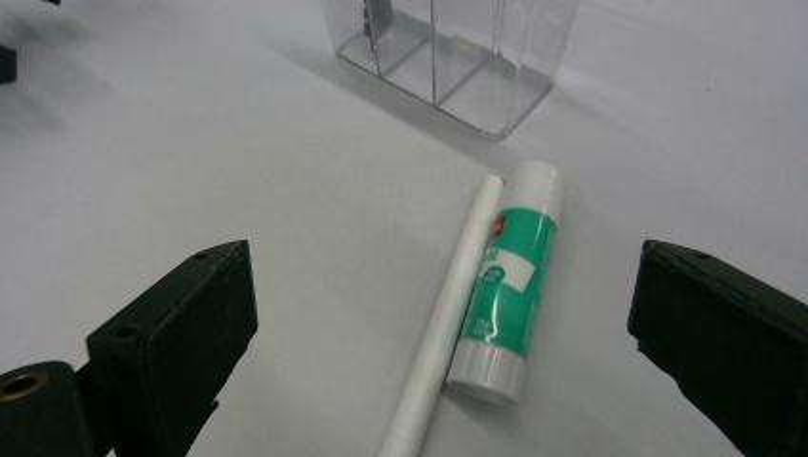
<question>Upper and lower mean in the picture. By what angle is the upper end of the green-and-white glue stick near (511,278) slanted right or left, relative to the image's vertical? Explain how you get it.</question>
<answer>Ends: upper (539,162); lower (480,397)
Result: 14° right.</answer>
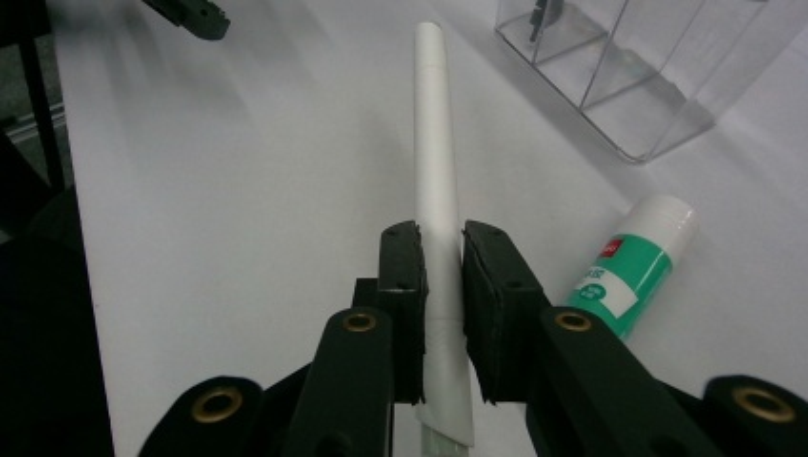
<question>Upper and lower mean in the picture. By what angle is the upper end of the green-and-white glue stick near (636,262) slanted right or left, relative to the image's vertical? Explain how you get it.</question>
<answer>Ends: upper (678,199); lower (595,321)
Result: 34° right.</answer>
